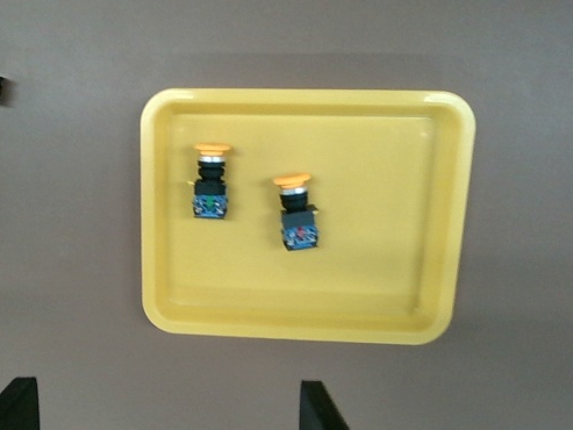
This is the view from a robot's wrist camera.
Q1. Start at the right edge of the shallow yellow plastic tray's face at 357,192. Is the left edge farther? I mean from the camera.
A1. no

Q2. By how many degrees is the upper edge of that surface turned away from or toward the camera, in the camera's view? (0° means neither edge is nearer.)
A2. toward by 7 degrees

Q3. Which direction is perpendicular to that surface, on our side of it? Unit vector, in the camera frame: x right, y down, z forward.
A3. (0.08, 0.16, -0.98)

